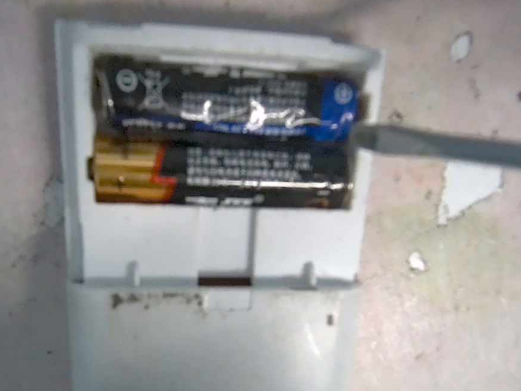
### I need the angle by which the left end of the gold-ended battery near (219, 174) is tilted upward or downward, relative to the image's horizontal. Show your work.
Ends: left (88, 168); right (352, 180)
Result: Upward by 3°

